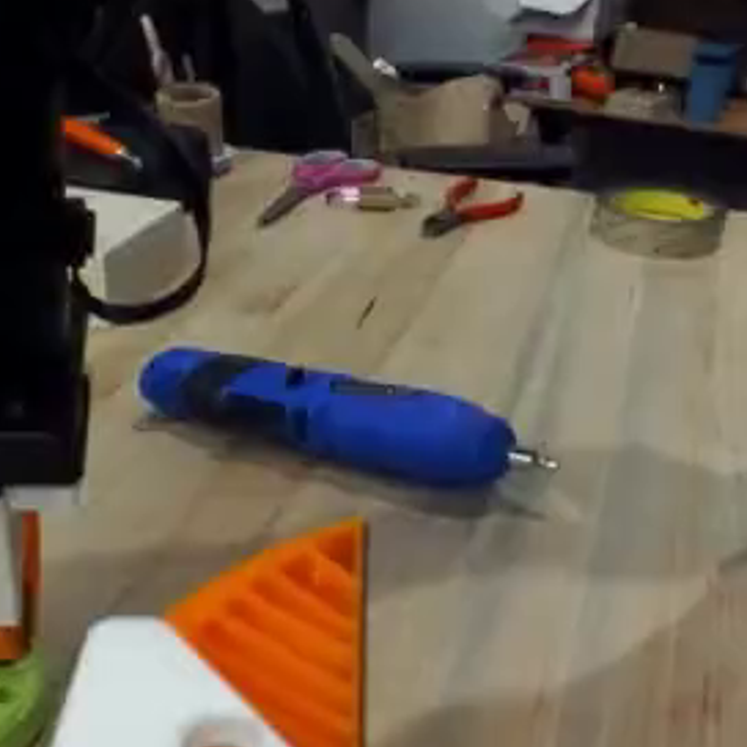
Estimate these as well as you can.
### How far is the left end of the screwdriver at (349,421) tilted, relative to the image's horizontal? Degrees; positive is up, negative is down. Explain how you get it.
Ends: left (141,374); right (556,467)
Result: 13

